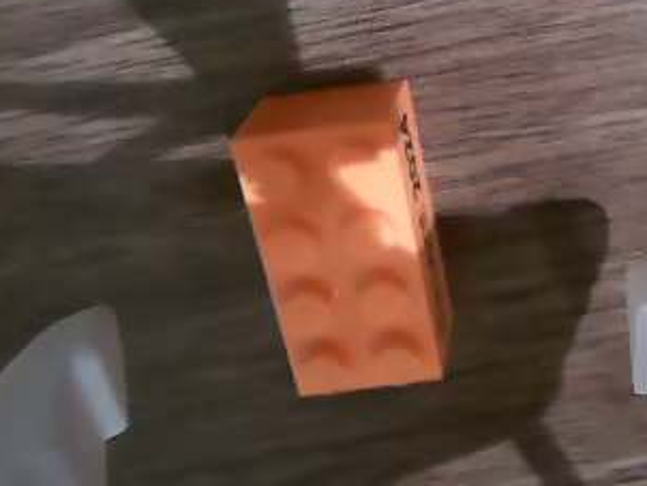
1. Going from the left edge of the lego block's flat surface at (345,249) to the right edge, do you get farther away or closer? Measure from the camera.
Closer.
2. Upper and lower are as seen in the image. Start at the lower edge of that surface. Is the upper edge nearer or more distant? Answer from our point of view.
Nearer.
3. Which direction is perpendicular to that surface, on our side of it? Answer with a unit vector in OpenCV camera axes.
x=-0.19, y=0.47, z=-0.86
